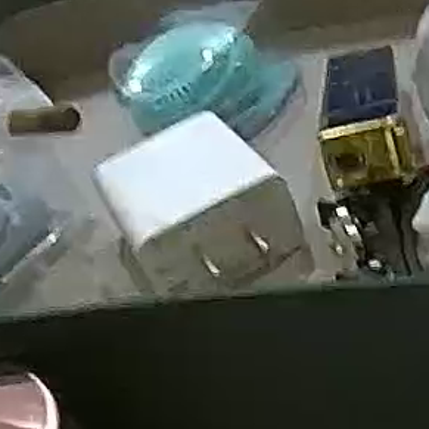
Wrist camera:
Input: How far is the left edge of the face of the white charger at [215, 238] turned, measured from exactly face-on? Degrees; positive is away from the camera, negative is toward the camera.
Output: -16
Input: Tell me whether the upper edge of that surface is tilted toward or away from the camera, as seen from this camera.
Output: toward the camera
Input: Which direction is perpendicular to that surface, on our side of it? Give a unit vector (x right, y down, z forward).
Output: [0.27, 0.26, -0.93]
